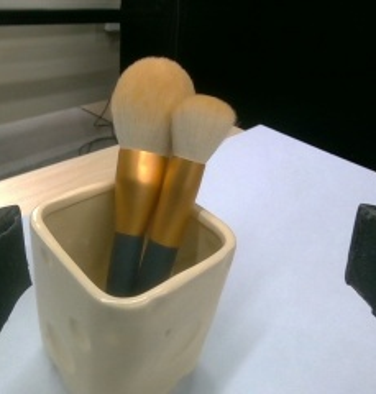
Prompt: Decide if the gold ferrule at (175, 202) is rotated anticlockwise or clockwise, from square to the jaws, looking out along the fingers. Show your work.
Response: Ends: upper (188, 160); lower (163, 245)
Axis, lower to upper (right, down, forward): x=0.28, y=-0.95, z=-0.16
Fingers: x=-0.10, y=-0.30, z=0.95
Result: Clockwise

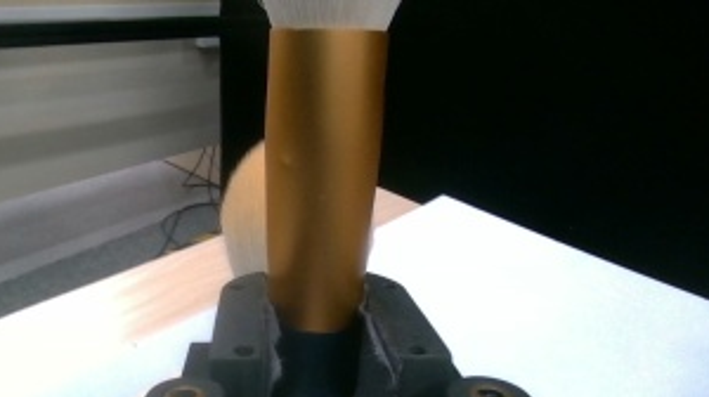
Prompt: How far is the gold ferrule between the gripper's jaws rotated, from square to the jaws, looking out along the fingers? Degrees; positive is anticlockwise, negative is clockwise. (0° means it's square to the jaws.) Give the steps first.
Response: Ends: lower (311, 330); upper (331, 29)
Axis, upper to lower (right, down, forward): x=-0.07, y=0.98, z=0.18
Fingers: x=-0.17, y=-0.14, z=0.97
Result: -2

